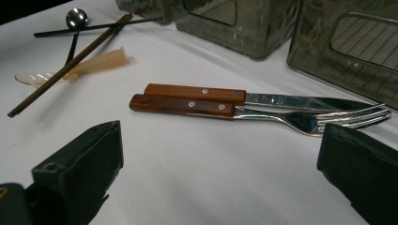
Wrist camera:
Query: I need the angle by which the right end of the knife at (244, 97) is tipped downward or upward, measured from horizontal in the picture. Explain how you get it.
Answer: Ends: right (369, 108); left (144, 88)
Result: Down by 5 degrees.
